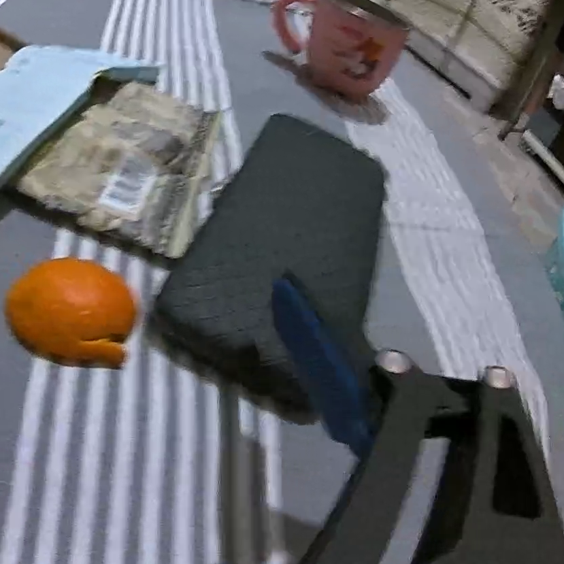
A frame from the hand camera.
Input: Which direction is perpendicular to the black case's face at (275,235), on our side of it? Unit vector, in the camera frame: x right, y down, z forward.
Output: x=0.40, y=-0.51, z=-0.77
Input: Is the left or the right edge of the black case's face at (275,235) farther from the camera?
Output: Right
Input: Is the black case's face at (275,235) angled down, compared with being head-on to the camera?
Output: No
